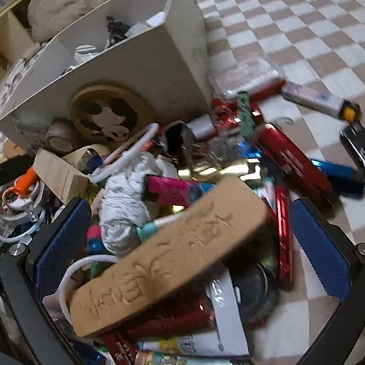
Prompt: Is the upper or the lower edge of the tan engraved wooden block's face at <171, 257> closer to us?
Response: lower

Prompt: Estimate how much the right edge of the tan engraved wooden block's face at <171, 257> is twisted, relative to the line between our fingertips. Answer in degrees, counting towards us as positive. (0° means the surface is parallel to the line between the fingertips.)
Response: 28

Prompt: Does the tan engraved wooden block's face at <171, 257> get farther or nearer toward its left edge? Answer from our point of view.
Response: farther

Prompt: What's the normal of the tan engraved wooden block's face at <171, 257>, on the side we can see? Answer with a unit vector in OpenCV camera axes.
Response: x=-0.49, y=-0.49, z=-0.72

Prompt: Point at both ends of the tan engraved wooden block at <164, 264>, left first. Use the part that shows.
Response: <68, 322> and <254, 191>

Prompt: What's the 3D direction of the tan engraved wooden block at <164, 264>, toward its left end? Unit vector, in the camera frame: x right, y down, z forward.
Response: x=-0.76, y=0.65, z=0.07

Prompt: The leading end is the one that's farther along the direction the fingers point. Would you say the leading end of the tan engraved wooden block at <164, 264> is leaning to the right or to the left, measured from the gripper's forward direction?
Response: right

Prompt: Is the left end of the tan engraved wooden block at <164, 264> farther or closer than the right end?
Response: farther

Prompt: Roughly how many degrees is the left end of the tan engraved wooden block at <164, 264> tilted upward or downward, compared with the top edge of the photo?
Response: down by 35 deg

